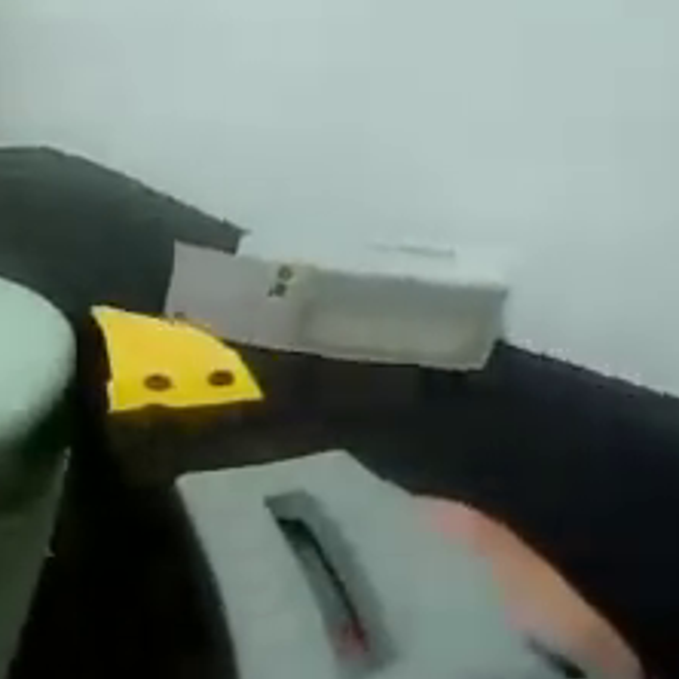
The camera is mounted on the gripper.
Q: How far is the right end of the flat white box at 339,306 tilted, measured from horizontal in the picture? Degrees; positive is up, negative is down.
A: -5
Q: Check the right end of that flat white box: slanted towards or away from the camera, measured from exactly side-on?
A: away from the camera
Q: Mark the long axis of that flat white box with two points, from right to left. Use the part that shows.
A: 507,313 and 168,286
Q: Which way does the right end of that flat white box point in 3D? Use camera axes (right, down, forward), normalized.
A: x=0.98, y=0.15, z=0.15
